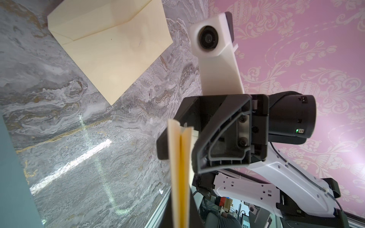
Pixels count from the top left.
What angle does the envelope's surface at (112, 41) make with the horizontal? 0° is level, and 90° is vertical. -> 0°
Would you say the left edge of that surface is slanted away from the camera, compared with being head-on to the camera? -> no
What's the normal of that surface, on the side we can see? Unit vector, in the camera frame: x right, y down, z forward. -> (0.87, 0.18, -0.45)
